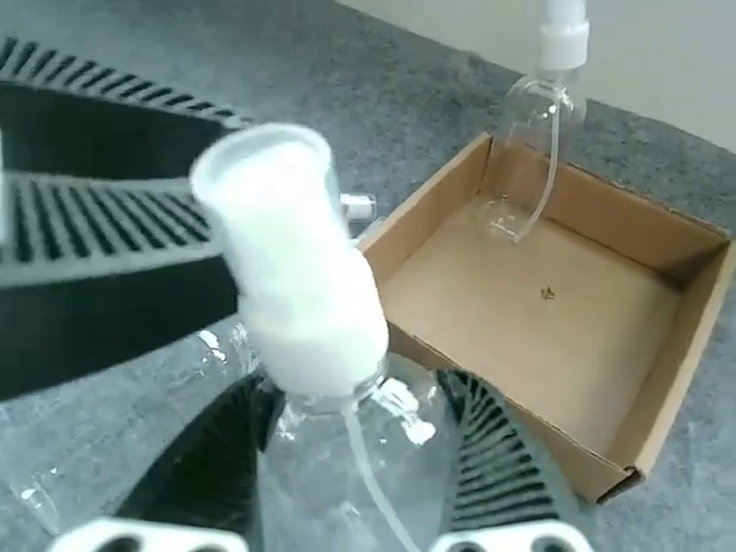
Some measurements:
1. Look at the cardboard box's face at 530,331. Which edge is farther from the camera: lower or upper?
upper
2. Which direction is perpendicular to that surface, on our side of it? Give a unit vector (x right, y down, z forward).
(0.03, -0.64, -0.77)
